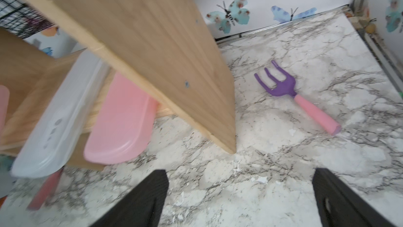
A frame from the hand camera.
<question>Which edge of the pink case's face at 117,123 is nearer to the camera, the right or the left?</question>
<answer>right</answer>
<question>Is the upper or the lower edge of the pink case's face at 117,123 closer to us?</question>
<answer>lower</answer>
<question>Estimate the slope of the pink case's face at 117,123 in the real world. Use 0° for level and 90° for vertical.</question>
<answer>2°</answer>
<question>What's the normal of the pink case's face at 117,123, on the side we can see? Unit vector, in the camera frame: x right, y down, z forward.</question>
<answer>(-0.43, -0.43, -0.80)</answer>
